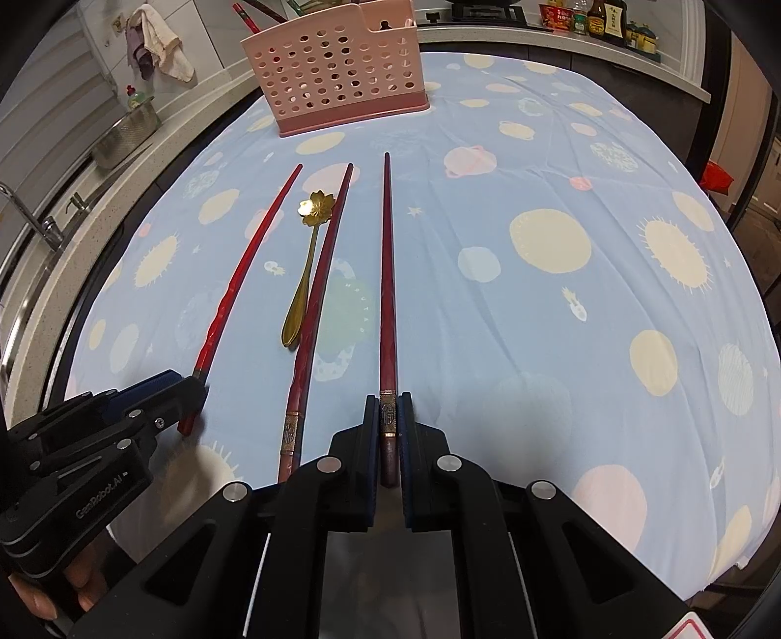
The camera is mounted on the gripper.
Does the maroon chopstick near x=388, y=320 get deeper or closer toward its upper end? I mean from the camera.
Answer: deeper
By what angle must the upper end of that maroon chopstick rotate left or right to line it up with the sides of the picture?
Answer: turn it right by 1°
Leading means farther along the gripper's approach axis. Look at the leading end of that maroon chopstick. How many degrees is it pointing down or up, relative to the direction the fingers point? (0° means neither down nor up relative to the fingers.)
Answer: up by 44°
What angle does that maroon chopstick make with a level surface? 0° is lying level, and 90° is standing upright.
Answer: 2°
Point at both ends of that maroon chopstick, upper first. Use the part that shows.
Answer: x=386, y=153 and x=389, y=487
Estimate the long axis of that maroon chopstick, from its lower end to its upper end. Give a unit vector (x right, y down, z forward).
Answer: (-0.01, -0.84, 0.54)
